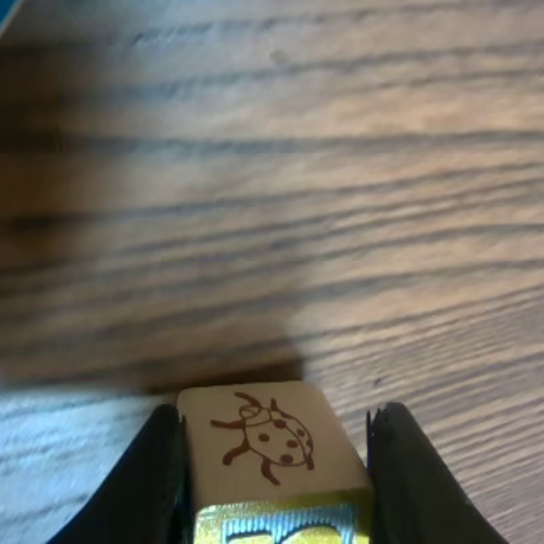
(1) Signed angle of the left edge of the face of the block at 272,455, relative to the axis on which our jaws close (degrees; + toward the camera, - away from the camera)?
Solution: 2
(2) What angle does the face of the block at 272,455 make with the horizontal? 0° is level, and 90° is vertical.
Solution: 86 degrees.
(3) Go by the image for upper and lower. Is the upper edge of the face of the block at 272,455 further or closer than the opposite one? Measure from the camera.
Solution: Further.
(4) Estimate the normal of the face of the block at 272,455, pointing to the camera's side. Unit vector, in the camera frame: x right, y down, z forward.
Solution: x=0.05, y=-0.95, z=-0.30
